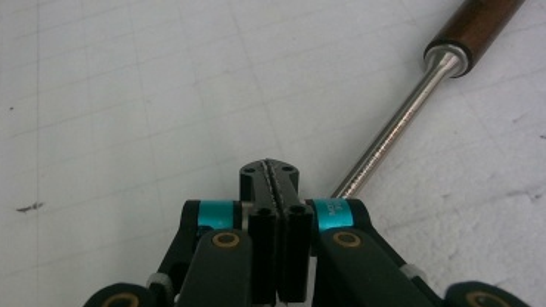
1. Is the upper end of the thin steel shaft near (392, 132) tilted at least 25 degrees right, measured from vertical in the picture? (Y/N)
Y
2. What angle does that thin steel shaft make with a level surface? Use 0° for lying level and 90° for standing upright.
4 degrees
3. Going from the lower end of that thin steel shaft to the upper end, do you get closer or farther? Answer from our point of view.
Farther
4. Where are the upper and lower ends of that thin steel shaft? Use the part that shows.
(456, 47) and (339, 201)
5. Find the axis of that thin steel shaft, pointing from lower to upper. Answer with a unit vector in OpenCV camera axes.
(0.61, -0.74, 0.28)
